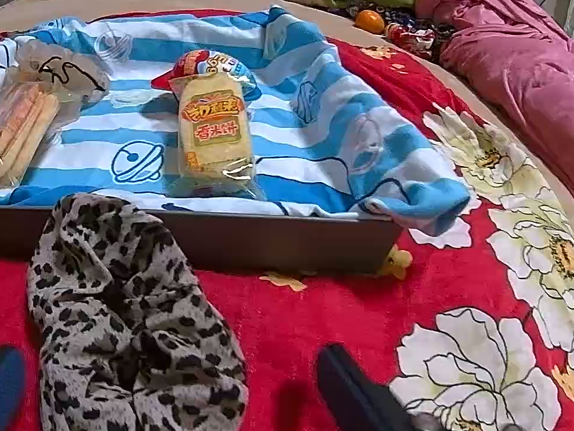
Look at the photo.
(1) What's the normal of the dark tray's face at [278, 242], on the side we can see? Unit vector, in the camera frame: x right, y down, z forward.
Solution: (0.18, 0.57, -0.80)
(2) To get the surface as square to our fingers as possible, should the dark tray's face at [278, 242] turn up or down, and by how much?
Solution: turn it up by 24°
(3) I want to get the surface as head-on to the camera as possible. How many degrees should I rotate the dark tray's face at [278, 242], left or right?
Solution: turn it left by 11°
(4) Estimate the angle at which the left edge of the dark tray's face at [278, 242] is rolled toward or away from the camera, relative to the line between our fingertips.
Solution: away by 4°
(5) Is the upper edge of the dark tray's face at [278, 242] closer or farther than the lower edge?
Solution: closer
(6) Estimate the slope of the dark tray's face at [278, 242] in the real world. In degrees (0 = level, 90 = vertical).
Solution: 81°
